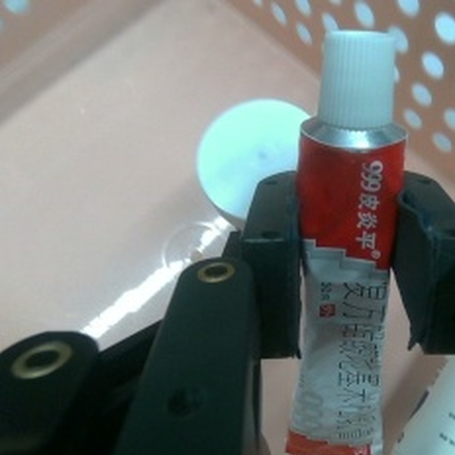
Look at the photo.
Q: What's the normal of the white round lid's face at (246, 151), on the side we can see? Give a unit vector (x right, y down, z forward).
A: x=-0.23, y=-0.26, z=-0.94
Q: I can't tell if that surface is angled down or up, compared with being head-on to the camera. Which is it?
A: up
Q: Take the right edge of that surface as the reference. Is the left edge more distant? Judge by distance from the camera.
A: yes
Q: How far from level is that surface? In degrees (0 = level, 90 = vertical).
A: 1 degree
